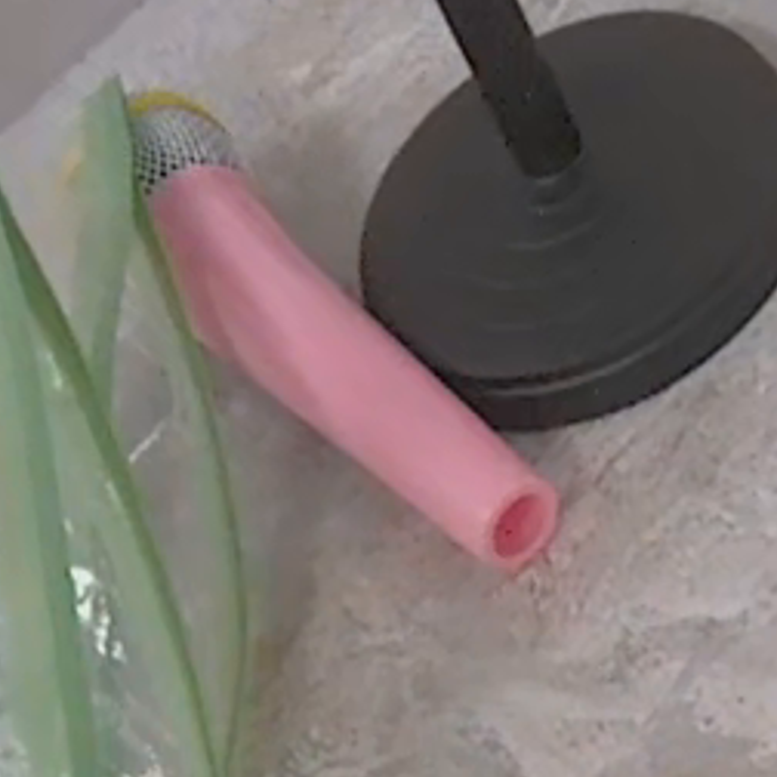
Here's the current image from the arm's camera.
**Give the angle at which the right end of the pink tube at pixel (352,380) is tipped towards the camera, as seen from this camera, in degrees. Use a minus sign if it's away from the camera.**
43

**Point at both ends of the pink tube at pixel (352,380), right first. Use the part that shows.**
(540,552) and (151,195)

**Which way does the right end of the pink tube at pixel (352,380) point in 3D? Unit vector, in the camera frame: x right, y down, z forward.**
(0.57, 0.49, -0.66)

